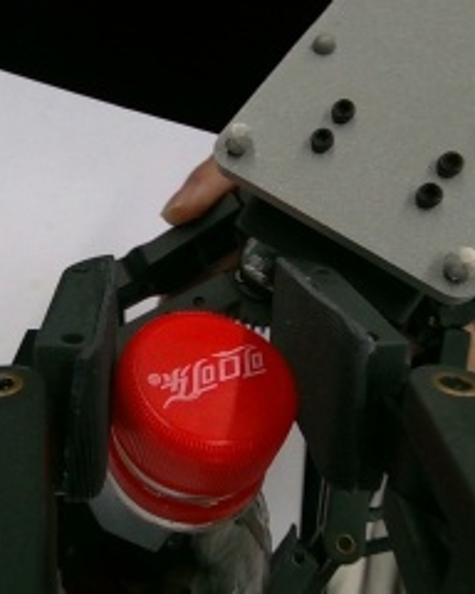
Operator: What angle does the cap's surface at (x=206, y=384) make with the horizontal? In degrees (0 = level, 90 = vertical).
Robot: 5°
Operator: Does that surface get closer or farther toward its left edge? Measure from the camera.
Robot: Closer
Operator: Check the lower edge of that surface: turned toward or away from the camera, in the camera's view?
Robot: Toward the camera
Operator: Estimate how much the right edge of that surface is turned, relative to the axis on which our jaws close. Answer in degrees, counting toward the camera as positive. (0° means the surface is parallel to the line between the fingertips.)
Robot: -8
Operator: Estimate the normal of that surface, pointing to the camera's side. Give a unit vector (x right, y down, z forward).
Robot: (0.24, -0.65, -0.72)
